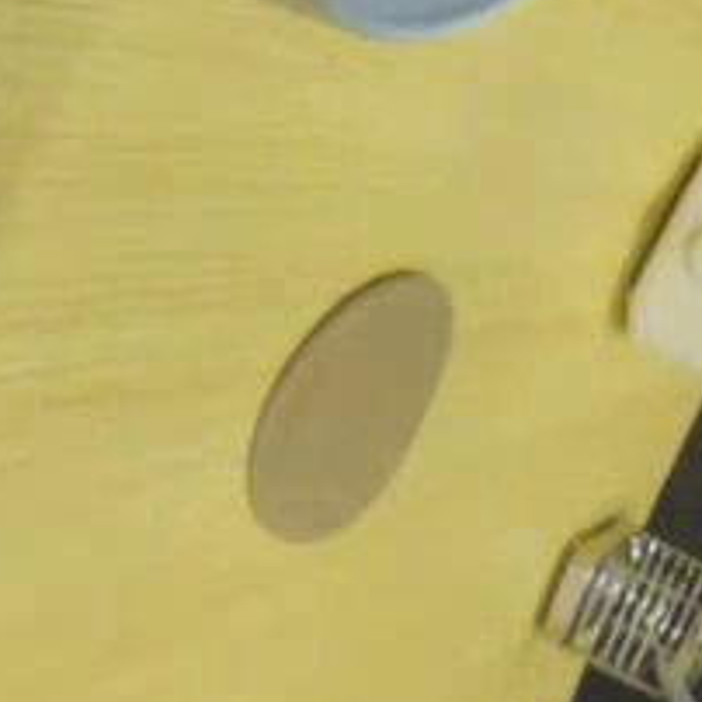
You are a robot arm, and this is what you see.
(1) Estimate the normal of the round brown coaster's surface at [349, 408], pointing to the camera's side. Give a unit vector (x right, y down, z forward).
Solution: x=0.72, y=0.47, z=-0.51
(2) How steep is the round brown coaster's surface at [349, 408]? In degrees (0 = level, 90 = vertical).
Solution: 1°
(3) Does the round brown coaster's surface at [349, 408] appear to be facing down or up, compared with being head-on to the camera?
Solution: down
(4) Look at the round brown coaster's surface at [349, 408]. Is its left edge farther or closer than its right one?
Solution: closer
